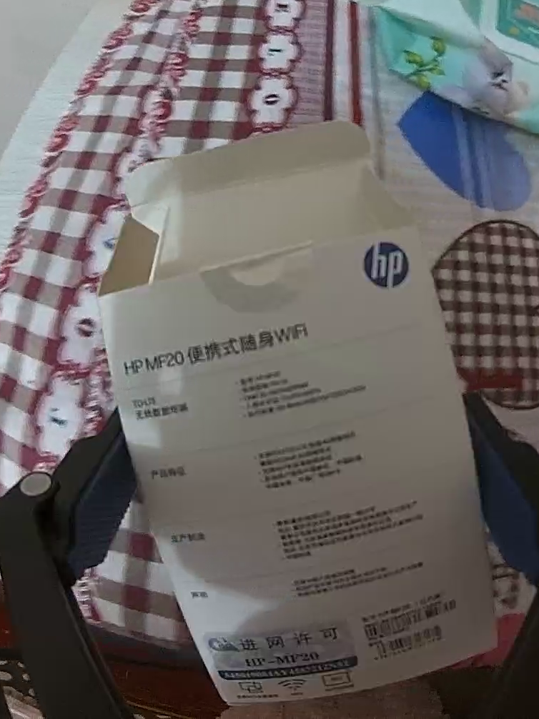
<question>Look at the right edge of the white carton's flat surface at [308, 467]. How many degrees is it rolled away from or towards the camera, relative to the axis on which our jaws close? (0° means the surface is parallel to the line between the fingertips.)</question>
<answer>0°</answer>
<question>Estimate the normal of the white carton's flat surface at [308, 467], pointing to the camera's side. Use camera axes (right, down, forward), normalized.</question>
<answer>(-0.05, -0.01, -1.00)</answer>
